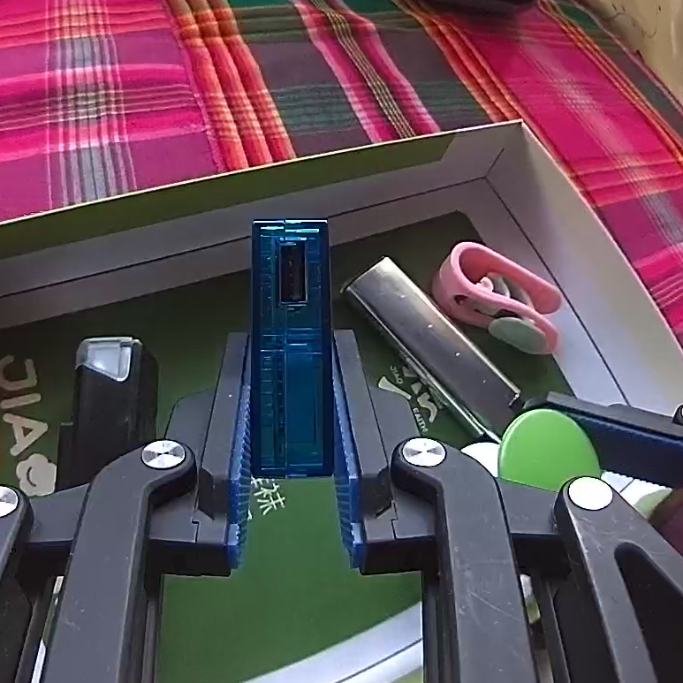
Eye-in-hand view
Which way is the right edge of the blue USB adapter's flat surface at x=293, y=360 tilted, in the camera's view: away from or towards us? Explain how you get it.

Normal (right, down, forward): (0.26, 0.02, -0.97)
Result: away from us

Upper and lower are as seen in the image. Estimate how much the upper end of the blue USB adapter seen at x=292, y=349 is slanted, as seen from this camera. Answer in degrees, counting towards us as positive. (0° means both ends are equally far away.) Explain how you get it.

Ends: upper x=290, y=220; lower x=295, y=477
Axis, lower to upper (right, down, forward): (-0.03, -1.00, -0.02)
Result: 2

